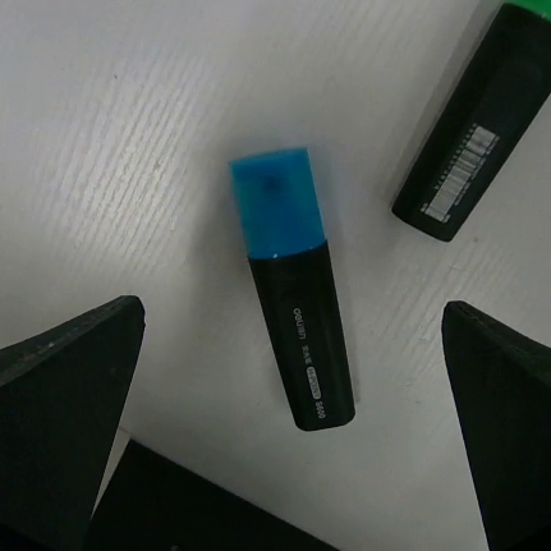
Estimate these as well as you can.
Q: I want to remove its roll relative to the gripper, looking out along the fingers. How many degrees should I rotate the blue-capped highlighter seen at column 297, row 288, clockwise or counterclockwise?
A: Turn it clockwise by 13°.
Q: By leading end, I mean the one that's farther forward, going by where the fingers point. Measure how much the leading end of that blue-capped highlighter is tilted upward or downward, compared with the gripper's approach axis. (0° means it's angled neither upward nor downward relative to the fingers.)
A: Upward by 60°.
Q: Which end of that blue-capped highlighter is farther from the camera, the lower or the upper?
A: The lower end.
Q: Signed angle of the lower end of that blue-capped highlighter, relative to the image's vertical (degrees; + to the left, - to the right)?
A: -13
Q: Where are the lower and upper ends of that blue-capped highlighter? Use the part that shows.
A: column 329, row 428 and column 267, row 153
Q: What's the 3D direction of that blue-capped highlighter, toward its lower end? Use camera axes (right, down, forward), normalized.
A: (0.22, 0.90, 0.37)
